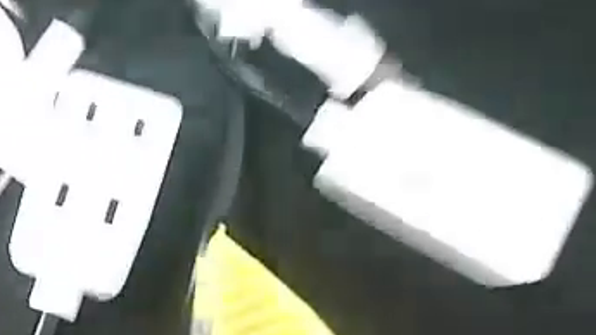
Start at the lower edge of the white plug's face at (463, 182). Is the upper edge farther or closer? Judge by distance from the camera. Farther
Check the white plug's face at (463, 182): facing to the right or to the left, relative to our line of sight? Right
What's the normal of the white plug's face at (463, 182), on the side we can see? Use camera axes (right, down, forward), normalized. x=0.10, y=-0.36, z=-0.93
